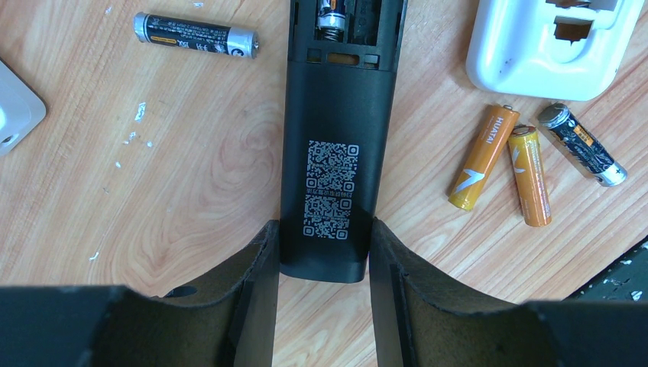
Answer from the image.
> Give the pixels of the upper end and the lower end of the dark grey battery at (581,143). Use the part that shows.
(547,106) and (619,184)
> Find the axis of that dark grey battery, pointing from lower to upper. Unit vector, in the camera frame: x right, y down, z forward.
[-0.77, -0.61, -0.20]
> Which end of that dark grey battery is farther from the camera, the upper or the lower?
lower
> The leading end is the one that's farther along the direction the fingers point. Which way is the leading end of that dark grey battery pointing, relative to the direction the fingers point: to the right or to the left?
left
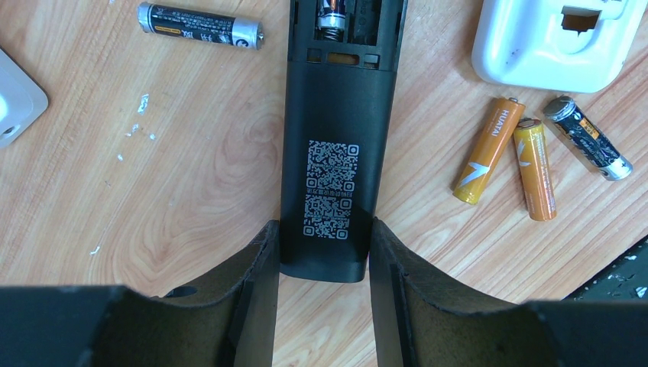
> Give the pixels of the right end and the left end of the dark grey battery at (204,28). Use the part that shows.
(263,35) and (138,20)
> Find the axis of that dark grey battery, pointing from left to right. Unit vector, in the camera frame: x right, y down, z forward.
[0.99, 0.11, 0.02]
